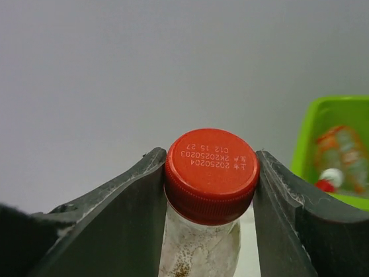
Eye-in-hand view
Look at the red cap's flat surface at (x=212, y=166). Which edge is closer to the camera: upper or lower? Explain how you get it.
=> Normal (right, down, forward): x=0.04, y=-0.69, z=-0.72
Result: Lower.
